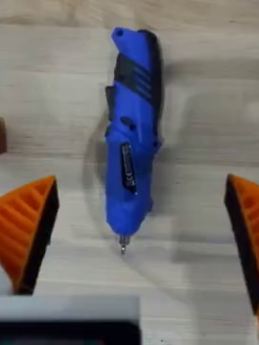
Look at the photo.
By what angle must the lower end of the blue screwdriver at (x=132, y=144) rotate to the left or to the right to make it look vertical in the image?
Turn it right by 4°.
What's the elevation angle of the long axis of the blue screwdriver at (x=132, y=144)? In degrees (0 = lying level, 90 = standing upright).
3°.
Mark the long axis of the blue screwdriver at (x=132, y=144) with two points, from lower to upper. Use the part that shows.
(x=124, y=254) and (x=140, y=29)
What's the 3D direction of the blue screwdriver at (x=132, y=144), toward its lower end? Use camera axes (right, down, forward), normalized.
x=-0.07, y=0.99, z=0.12
